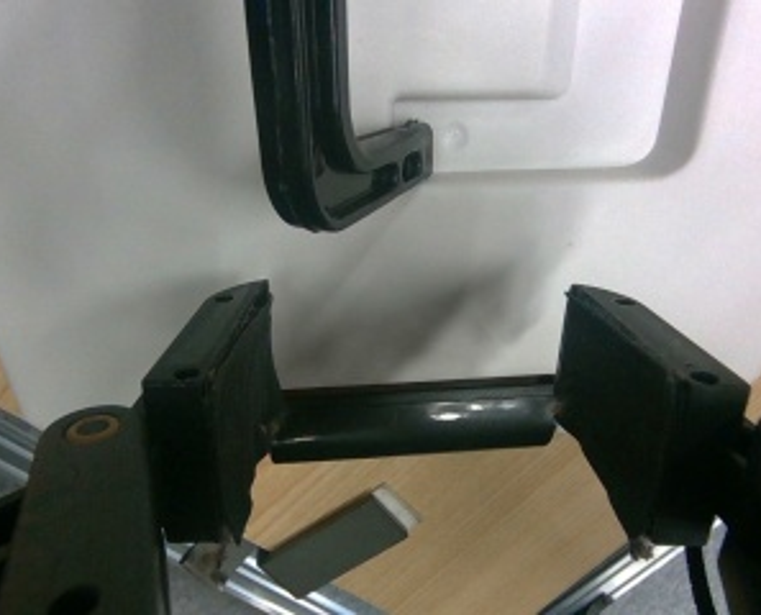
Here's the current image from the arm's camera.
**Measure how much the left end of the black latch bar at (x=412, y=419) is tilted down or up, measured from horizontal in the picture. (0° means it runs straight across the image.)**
5° down

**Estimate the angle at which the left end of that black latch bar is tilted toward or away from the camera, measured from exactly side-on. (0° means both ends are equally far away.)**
6° toward

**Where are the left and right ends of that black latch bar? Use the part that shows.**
(x=271, y=431) and (x=556, y=406)

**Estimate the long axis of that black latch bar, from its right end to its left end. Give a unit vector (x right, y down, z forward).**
(-1.00, 0.08, -0.06)

